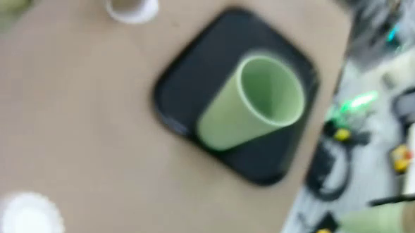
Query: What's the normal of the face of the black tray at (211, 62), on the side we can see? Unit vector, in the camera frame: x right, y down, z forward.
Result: [0.34, -0.36, -0.87]
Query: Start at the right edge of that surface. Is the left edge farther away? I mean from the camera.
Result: No
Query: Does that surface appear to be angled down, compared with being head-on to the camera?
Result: No
